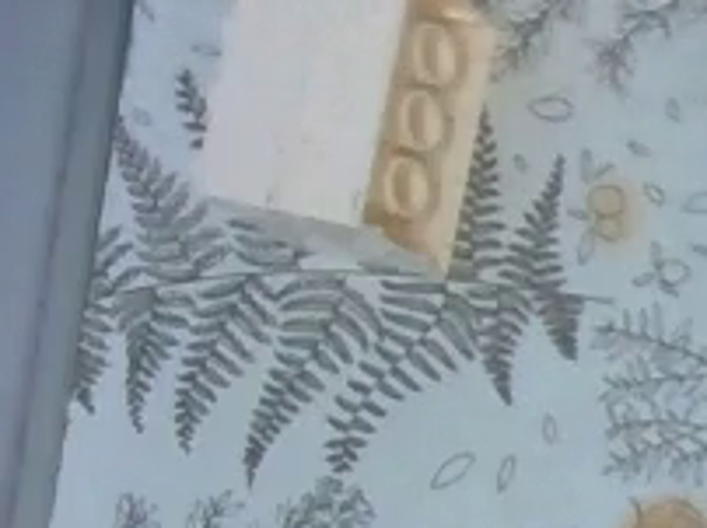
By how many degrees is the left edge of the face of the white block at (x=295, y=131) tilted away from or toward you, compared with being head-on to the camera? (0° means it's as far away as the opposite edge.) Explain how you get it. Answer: Normal (right, down, forward): (-0.54, -0.33, -0.77)
Result: away by 37°
